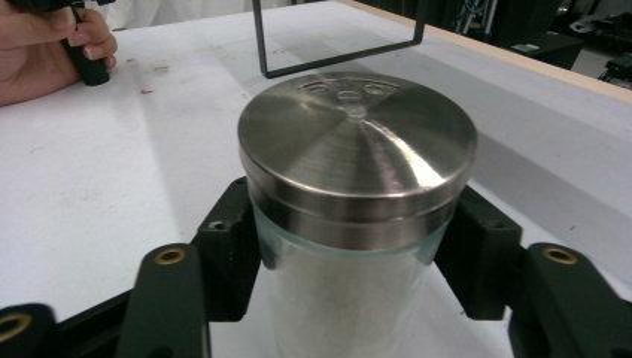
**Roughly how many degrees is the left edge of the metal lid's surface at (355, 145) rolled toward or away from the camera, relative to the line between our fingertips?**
0°

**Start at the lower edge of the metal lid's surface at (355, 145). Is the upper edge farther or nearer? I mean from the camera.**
farther

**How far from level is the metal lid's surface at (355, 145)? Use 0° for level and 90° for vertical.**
2°

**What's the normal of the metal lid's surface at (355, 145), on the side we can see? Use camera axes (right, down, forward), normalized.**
x=0.02, y=-0.74, z=-0.68

